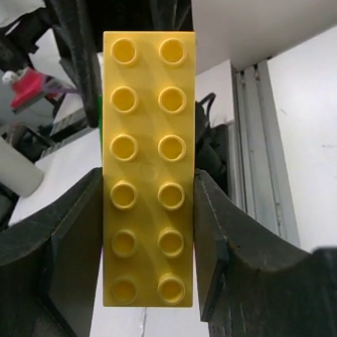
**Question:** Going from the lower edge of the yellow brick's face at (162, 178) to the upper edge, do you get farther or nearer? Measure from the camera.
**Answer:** nearer

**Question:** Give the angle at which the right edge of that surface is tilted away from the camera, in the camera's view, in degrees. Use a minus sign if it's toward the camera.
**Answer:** 2

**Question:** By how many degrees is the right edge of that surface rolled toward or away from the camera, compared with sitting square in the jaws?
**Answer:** 2° away

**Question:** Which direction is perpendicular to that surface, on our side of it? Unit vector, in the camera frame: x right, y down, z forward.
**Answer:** [0.04, 0.16, -0.99]

